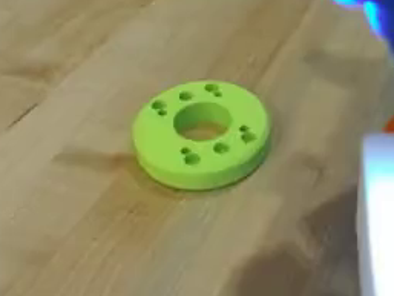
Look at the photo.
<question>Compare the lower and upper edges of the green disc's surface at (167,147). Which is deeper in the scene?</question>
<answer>upper</answer>
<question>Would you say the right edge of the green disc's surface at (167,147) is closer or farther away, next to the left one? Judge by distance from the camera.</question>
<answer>closer</answer>
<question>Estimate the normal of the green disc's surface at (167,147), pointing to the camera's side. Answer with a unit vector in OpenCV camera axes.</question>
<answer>(-0.09, -0.69, -0.72)</answer>
